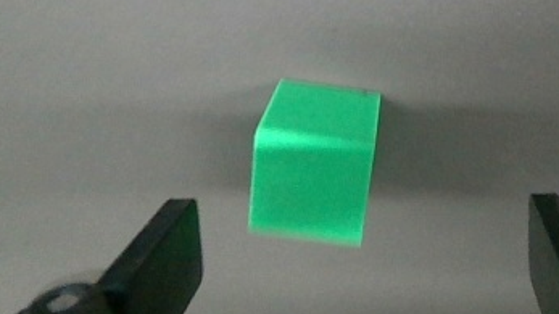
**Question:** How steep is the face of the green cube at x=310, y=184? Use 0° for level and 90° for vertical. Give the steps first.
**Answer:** Normal (right, down, forward): (-0.19, 0.49, -0.85)
Up: (-0.20, 0.51, -0.83)
Result: 2 degrees

